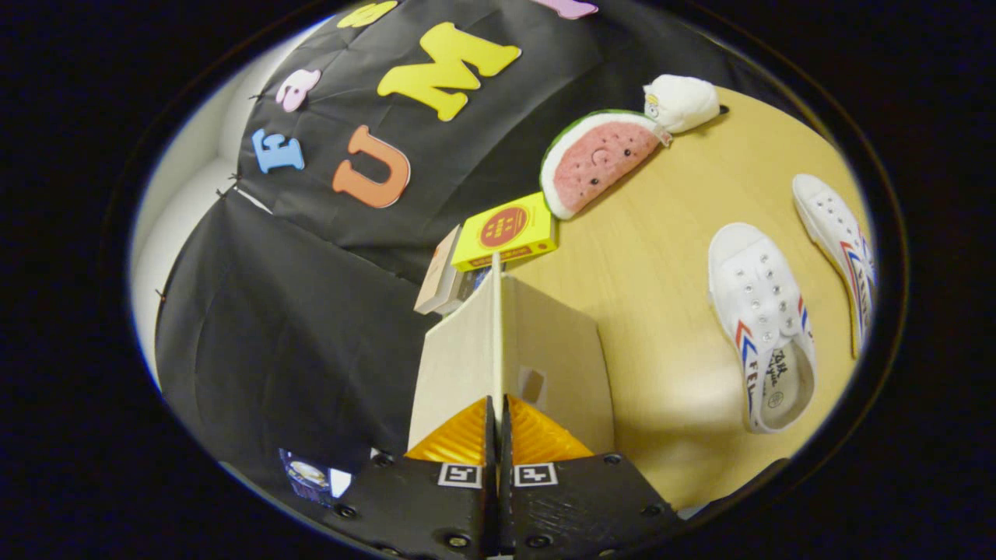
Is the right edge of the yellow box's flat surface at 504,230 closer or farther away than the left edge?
Closer

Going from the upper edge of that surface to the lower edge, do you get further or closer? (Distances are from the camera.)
Closer

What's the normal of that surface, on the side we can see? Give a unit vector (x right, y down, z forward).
x=-0.56, y=-0.42, z=-0.71

